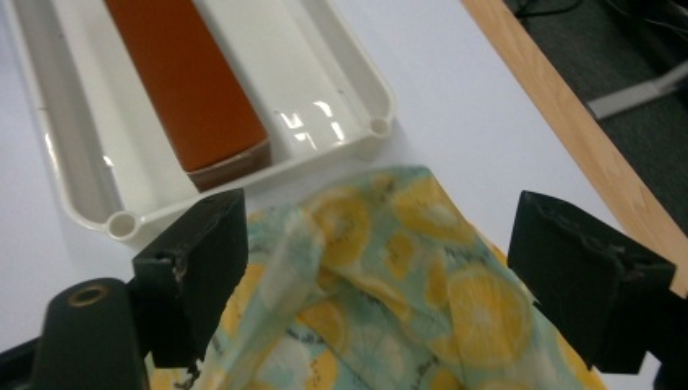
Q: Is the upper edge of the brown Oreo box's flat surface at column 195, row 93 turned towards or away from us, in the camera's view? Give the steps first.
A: Normal (right, down, forward): [0.13, -0.35, -0.93]
Result: Away
